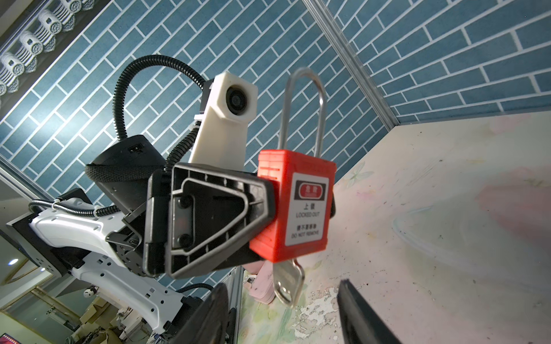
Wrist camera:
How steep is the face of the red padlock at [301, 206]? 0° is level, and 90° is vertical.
73 degrees
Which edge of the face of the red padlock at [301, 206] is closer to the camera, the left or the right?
Left
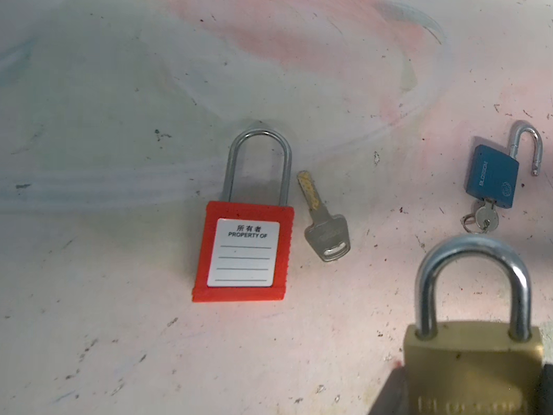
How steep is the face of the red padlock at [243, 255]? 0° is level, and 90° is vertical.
1 degree
